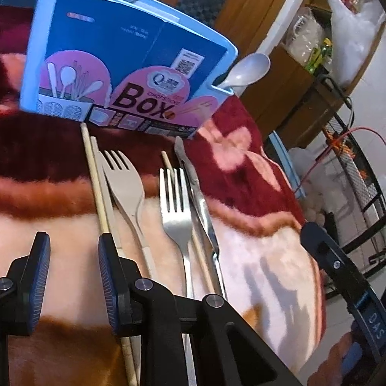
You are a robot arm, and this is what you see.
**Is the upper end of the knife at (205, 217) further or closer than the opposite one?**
Further.

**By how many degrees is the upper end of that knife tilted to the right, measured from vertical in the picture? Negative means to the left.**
-17

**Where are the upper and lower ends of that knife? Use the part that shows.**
(175, 137) and (224, 299)

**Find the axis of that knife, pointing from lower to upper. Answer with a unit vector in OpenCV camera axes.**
x=-0.32, y=-0.88, z=0.37

